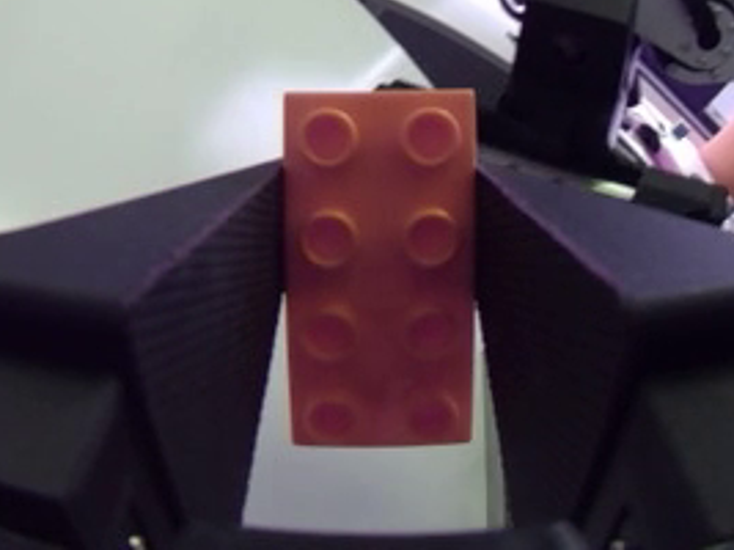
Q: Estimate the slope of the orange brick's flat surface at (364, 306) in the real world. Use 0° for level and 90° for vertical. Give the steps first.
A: Normal (right, down, forward): x=-0.06, y=0.36, z=-0.93
Up: x=0.62, y=-0.50, z=-0.60
Result: 70 degrees
